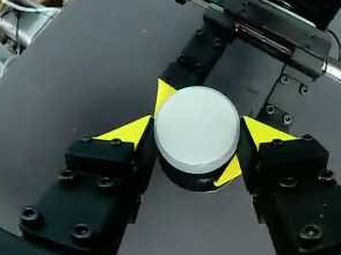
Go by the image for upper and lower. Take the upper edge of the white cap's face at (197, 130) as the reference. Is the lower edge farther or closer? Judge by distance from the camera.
closer
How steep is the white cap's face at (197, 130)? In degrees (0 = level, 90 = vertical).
7°
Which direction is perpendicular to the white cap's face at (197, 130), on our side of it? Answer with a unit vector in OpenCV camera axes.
[-0.07, -0.19, -0.98]
